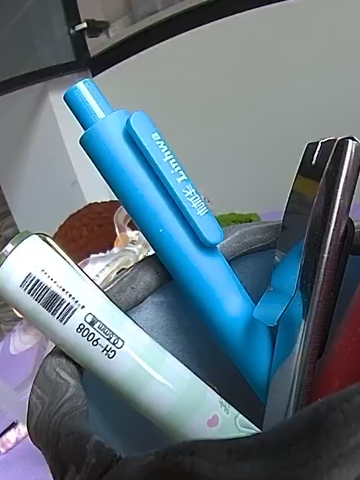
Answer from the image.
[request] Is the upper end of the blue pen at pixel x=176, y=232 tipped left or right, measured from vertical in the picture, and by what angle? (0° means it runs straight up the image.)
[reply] 33 degrees left
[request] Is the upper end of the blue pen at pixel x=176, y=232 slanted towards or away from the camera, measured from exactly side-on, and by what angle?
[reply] 4 degrees towards
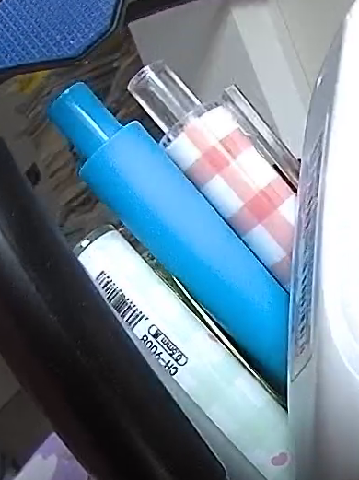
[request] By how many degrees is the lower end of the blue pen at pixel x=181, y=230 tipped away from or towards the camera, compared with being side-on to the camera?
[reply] 2 degrees away
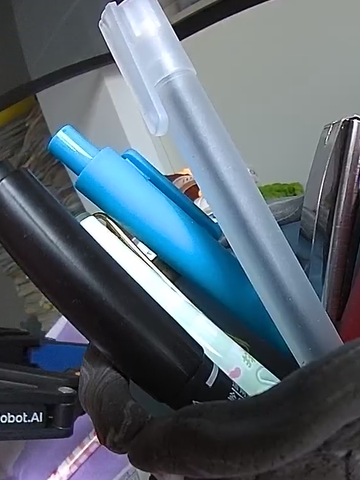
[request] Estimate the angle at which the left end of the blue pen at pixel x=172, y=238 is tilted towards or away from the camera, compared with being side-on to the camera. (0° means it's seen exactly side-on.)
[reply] 1 degree towards
